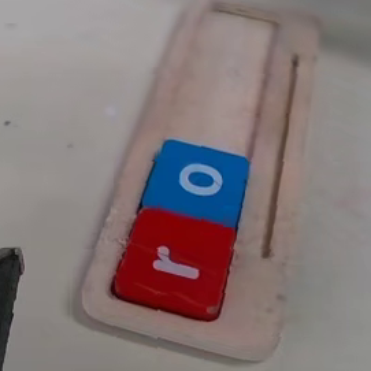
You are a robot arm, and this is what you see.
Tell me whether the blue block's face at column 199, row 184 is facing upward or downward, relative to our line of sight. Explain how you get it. Normal (right, down, forward): (0.11, -0.63, -0.77)
Result: Up
